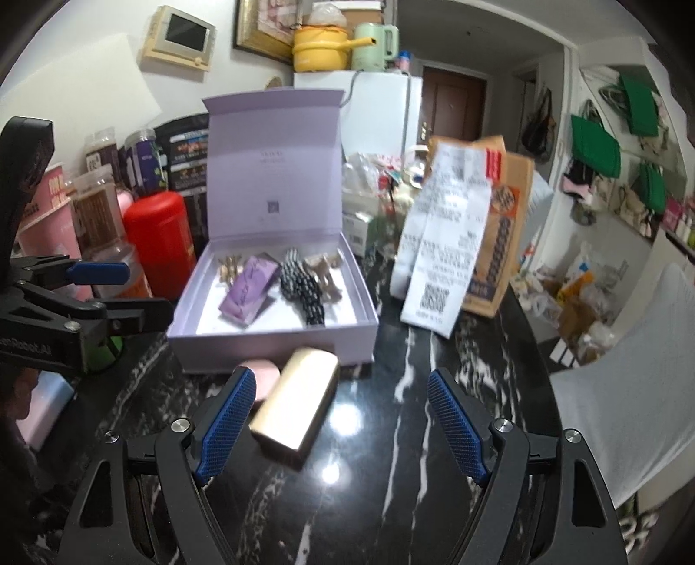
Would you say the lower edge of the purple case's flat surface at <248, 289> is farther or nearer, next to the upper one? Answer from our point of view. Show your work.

Normal (right, down, forward): [-0.14, -0.50, -0.85]
Result: Nearer.

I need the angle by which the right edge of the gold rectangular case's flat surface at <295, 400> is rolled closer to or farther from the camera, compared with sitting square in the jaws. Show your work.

Normal (right, down, forward): [0.07, -0.81, -0.58]
Line between the fingertips: [1.00, 0.00, 0.02]
Result: 3° farther from the camera.

